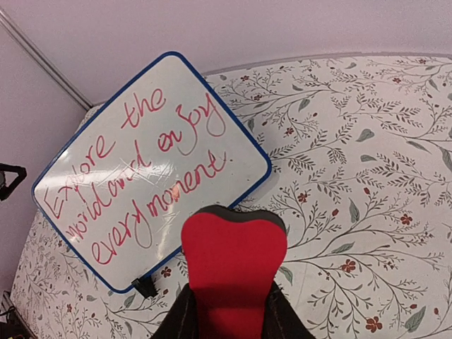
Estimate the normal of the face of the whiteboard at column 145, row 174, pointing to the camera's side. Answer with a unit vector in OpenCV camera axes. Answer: [0.11, 0.10, -0.99]
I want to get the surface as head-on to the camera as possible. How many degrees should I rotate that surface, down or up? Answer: turn it up by 7°
